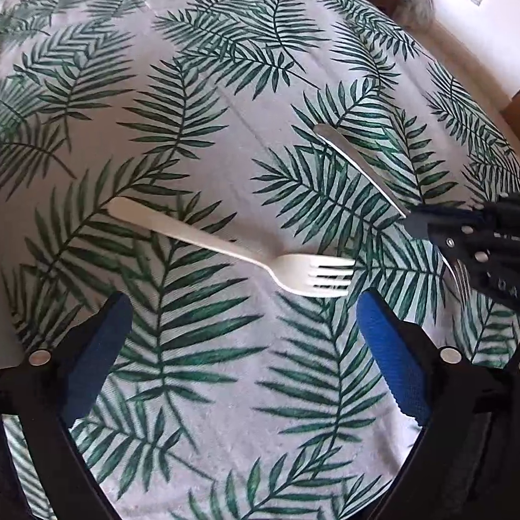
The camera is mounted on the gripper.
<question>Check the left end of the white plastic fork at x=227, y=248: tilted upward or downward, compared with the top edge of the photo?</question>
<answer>up</answer>
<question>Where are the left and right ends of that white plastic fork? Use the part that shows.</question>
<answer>x=108, y=202 and x=348, y=289</answer>
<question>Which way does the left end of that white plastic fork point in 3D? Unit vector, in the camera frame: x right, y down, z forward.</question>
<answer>(-0.94, -0.33, -0.07)</answer>
